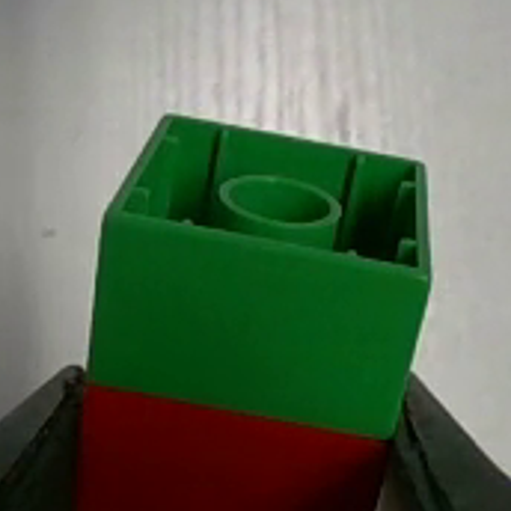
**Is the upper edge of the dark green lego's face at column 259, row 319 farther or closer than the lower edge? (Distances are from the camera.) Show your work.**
Normal (right, down, forward): (-0.11, 0.40, -0.91)
Result: Closer

